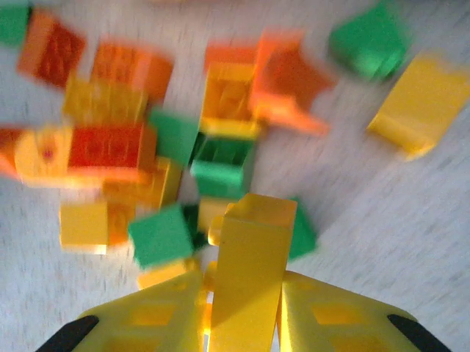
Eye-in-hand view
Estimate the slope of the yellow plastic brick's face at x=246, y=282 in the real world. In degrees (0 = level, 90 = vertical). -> 11°
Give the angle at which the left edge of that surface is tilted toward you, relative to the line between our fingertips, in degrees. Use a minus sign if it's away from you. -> -8
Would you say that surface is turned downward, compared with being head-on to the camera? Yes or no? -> yes
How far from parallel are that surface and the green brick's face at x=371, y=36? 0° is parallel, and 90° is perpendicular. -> 12°
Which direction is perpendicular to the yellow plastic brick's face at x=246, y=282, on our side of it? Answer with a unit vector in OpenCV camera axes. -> (-0.15, 0.14, -0.98)
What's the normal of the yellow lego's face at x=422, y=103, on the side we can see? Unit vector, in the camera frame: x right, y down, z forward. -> (-0.26, -0.05, -0.96)
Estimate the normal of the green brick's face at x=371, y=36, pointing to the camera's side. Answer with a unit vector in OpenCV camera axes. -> (-0.26, -0.03, -0.96)
